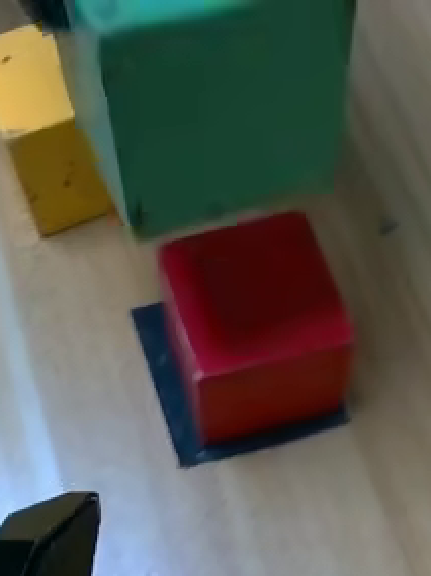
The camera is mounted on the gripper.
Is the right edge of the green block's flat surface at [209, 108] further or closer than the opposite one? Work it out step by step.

Normal (right, down, forward): x=0.30, y=0.72, z=-0.63
Result: further

